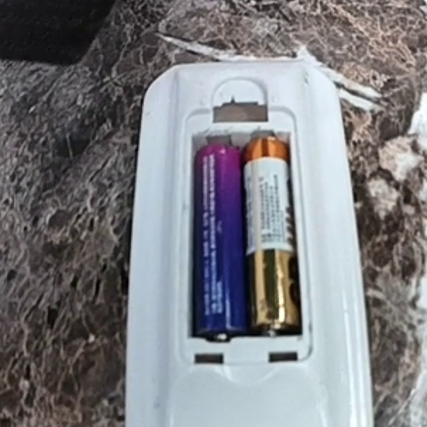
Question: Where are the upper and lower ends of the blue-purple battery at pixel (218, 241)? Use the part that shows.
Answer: (219, 142) and (219, 340)

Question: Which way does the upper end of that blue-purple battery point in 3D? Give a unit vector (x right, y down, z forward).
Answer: (0.00, -0.90, 0.44)

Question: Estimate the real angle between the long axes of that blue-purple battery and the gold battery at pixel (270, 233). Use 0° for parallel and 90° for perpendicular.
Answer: 1 degree

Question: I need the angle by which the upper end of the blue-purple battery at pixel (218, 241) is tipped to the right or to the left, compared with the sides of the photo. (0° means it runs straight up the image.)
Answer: 0 degrees

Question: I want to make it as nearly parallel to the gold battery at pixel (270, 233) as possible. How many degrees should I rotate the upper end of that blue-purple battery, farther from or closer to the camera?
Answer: 0 degrees

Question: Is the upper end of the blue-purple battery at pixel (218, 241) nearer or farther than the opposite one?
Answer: farther

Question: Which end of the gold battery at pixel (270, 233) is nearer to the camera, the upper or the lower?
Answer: lower

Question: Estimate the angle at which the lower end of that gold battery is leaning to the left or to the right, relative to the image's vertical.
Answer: right by 4 degrees

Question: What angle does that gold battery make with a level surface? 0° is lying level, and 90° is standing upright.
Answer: 0 degrees

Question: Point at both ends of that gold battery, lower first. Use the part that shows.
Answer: (276, 334) and (263, 132)

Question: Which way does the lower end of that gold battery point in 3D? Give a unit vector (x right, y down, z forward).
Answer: (0.01, 0.90, -0.44)

